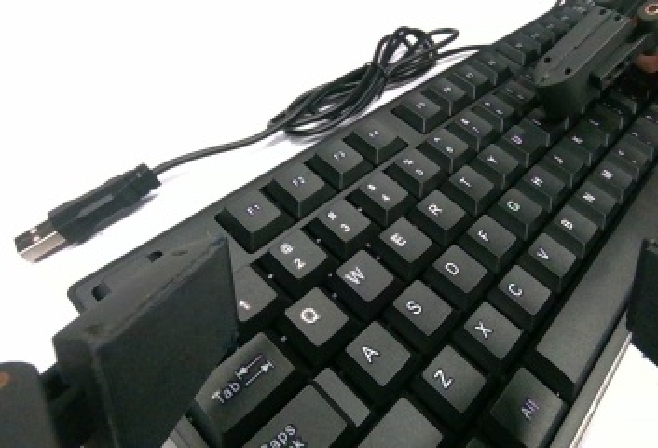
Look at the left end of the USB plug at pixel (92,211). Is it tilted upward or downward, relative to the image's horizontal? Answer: Down.
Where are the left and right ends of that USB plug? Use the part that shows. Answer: (21,254) and (152,173)
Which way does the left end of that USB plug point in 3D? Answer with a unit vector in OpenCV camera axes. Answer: [-0.72, 0.62, -0.31]
